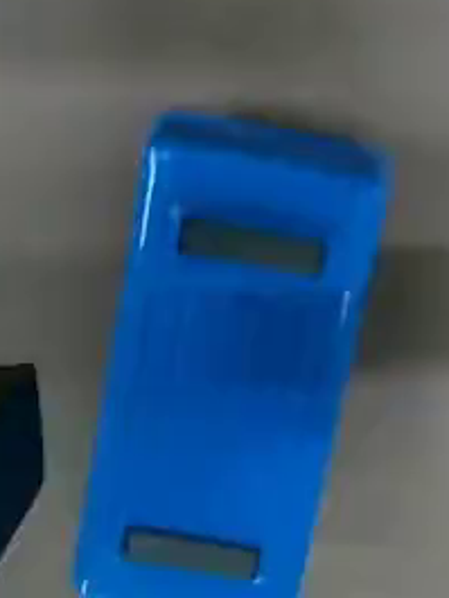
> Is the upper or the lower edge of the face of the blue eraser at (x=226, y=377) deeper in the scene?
Lower
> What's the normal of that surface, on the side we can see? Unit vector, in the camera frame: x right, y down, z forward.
(-0.11, 0.40, -0.91)
